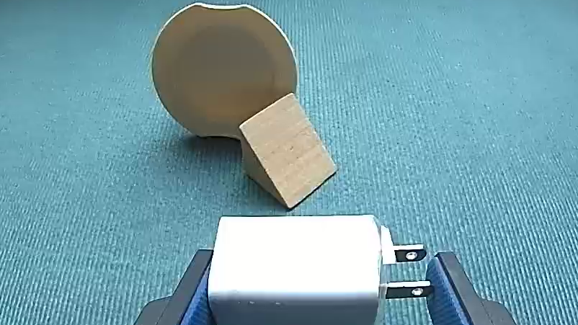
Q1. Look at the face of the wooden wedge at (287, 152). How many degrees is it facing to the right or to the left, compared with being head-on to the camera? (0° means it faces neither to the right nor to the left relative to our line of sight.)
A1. 28 degrees right.

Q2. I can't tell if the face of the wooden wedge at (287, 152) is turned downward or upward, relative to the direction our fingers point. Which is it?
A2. Up.

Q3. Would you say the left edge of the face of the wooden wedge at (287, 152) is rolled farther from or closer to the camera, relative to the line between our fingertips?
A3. Closer.

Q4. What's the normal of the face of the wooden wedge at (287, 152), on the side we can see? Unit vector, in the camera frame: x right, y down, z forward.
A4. x=0.47, y=-0.11, z=-0.87

